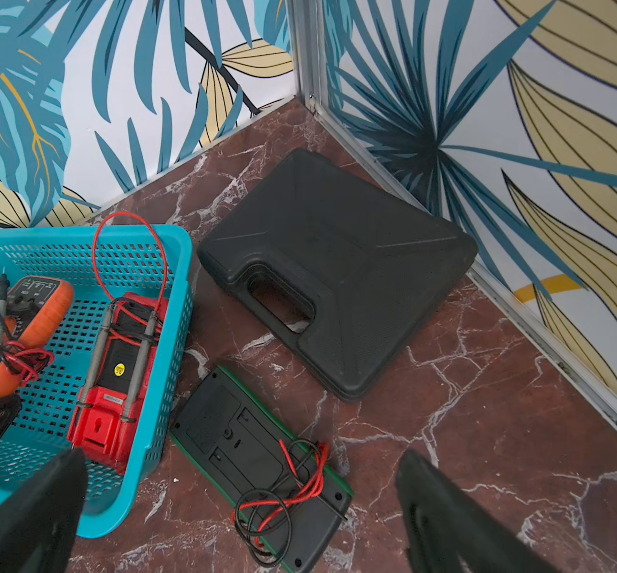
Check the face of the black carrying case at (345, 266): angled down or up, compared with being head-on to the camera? Up
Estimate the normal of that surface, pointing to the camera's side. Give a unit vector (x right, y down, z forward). x=-0.07, y=-0.43, z=-0.90
